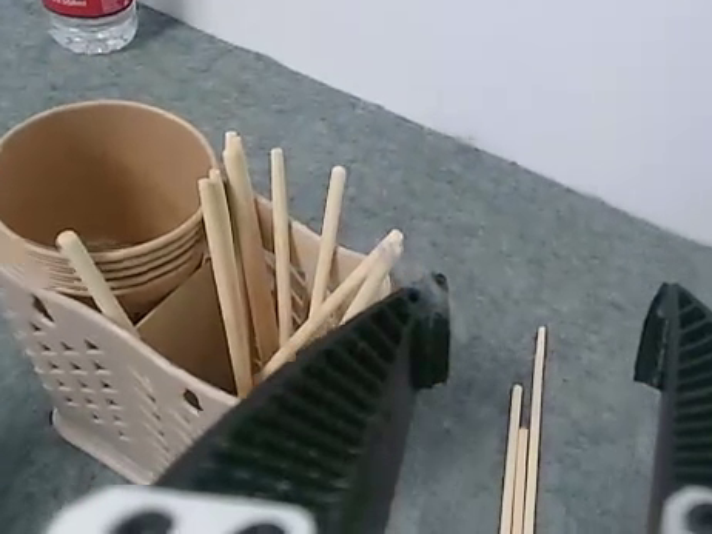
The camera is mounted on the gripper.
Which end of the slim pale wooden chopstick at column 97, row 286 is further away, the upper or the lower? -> lower
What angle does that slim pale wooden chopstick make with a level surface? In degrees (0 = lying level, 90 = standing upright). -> 70 degrees
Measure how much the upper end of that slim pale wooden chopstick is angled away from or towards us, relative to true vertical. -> away by 16 degrees
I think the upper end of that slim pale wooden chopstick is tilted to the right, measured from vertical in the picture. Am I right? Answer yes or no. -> no
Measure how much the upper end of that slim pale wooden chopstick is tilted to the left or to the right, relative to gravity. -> left by 12 degrees
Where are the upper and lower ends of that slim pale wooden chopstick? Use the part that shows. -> column 61, row 232 and column 132, row 338
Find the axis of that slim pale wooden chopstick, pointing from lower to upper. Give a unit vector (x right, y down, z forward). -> (-0.26, -0.71, -0.66)
